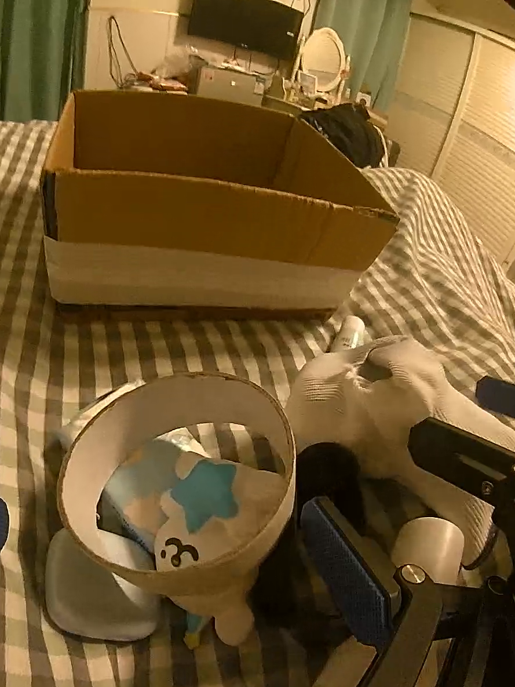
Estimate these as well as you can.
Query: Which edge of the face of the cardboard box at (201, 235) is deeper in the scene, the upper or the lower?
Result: Lower.
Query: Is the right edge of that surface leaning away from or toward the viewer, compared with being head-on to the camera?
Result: Away.
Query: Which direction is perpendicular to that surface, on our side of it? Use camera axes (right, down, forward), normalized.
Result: x=0.27, y=0.80, z=-0.53
